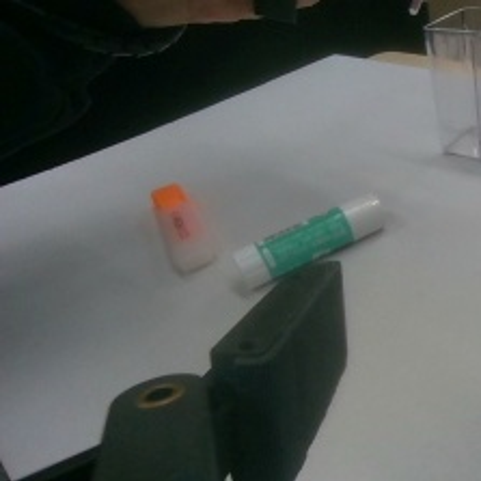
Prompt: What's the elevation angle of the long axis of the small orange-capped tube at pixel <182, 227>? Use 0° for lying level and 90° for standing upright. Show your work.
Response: Ends: upper <165, 185>; lower <199, 268>
Axis, lower to upper (right, down, forward): (-0.26, -0.52, 0.81)
Up: (-0.35, -0.78, -0.52)
Result: 4°

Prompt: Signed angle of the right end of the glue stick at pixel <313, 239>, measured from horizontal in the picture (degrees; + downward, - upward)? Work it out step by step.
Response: Ends: right <381, 208>; left <239, 273>
Result: -25

